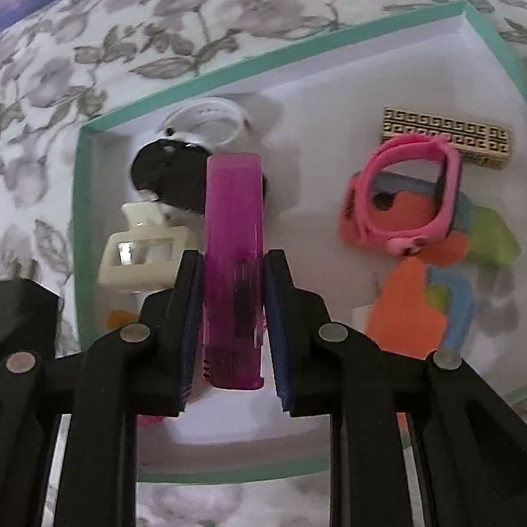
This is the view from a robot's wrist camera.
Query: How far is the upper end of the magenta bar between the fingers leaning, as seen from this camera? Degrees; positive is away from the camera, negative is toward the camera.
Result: 0
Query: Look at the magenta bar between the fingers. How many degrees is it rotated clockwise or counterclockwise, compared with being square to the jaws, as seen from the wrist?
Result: 2° clockwise
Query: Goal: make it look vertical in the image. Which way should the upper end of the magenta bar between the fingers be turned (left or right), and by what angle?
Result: turn it 2° left
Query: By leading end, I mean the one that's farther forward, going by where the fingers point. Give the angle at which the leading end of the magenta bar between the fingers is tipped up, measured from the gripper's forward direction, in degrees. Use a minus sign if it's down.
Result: 59
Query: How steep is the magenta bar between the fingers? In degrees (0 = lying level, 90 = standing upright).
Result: 10°
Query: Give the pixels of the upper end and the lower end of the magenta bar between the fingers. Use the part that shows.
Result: (237, 153) and (230, 389)
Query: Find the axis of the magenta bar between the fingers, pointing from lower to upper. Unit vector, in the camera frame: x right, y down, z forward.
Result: (0.02, -1.00, 0.02)
